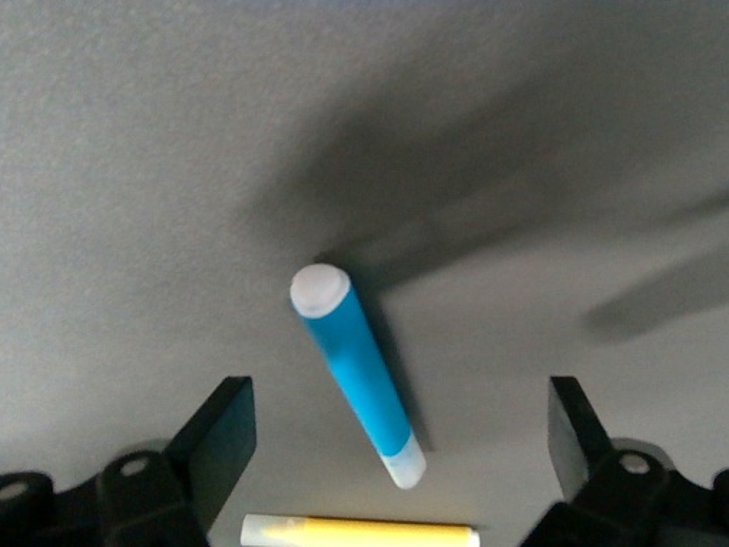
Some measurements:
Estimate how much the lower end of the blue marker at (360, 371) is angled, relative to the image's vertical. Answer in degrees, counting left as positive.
-25
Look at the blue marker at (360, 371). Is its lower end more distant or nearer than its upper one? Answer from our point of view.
more distant
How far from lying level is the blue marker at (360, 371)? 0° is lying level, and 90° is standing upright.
1 degree
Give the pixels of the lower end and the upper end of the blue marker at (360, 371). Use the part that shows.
(413, 486) and (312, 264)
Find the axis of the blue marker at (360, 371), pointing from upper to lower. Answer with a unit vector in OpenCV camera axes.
[0.23, 0.63, 0.75]
